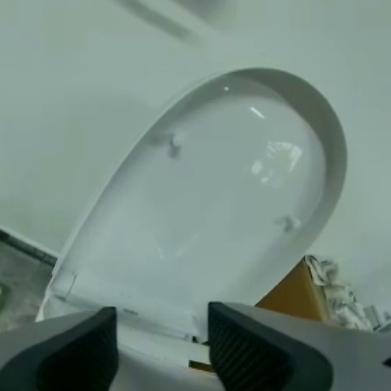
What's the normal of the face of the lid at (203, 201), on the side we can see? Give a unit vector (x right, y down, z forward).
[0.15, 0.47, -0.87]
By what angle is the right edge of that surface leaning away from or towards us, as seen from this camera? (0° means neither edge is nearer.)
12 degrees away
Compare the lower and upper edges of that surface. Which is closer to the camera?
Upper
